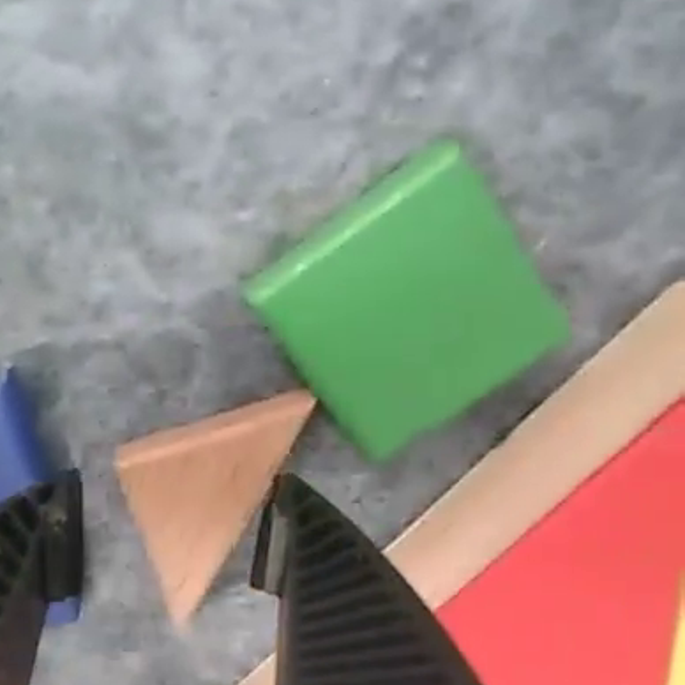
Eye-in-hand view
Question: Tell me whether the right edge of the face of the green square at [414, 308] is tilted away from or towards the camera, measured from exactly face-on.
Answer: away from the camera

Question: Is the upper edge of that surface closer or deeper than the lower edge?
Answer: closer

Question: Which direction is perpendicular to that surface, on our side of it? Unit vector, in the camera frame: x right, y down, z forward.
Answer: (0.22, 0.28, -0.93)

